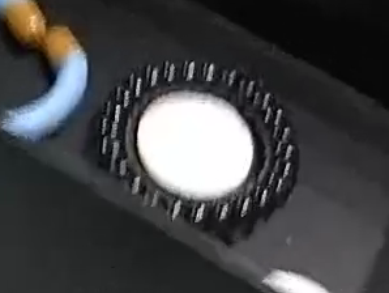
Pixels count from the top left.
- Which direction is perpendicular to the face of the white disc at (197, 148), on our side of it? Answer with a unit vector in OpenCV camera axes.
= [0.25, -0.58, -0.77]
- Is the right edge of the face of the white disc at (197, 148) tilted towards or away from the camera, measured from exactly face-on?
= Away.
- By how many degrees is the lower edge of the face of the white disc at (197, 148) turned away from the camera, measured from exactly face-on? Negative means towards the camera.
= -37
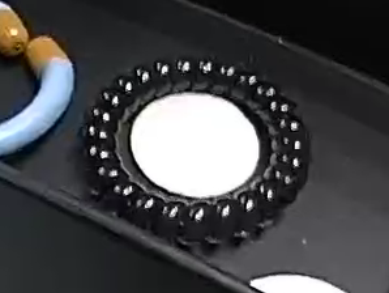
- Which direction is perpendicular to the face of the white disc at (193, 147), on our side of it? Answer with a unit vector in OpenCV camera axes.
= [0.12, -0.59, -0.80]
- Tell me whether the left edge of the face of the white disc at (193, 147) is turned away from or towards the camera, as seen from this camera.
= Towards.
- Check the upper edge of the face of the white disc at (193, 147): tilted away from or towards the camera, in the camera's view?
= Away.
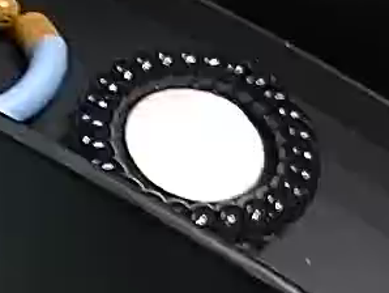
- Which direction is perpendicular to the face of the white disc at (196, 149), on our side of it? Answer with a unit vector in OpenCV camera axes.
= [0.23, -0.60, -0.77]
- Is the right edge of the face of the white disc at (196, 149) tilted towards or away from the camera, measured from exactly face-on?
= Away.
